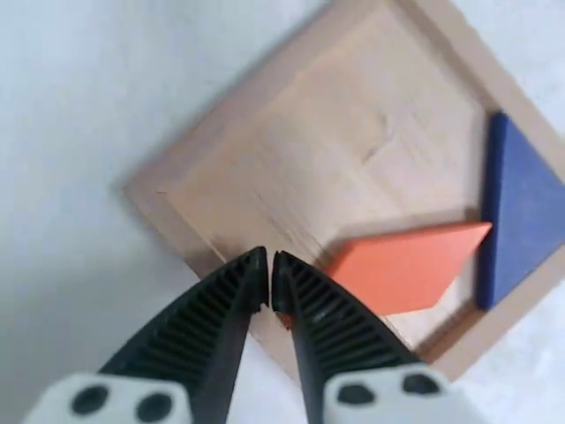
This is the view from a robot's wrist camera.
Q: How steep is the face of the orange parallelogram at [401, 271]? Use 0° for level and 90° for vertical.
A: 5°
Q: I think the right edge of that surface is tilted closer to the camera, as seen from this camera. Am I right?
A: Nope
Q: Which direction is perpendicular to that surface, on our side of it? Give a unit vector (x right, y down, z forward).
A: x=0.08, y=0.06, z=-1.00
